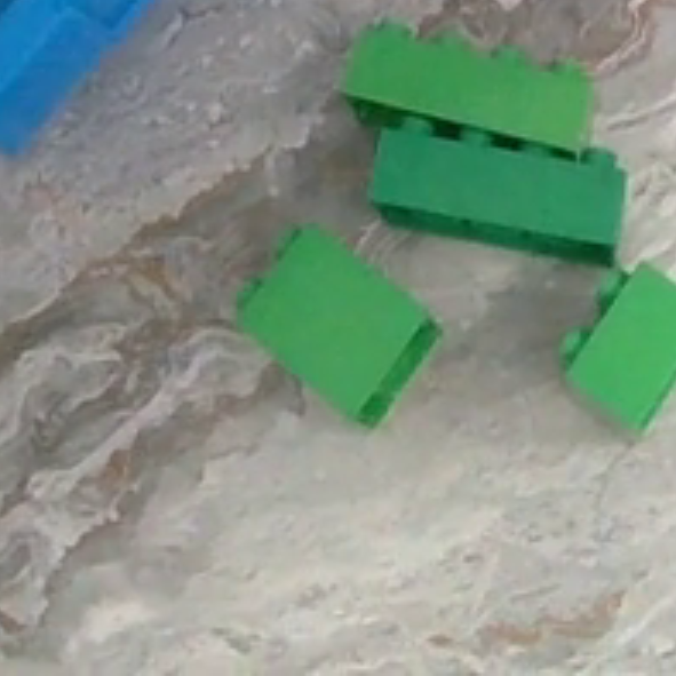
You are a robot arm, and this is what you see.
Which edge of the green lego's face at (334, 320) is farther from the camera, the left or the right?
Left

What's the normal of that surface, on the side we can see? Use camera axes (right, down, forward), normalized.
[-0.18, -0.11, -0.98]

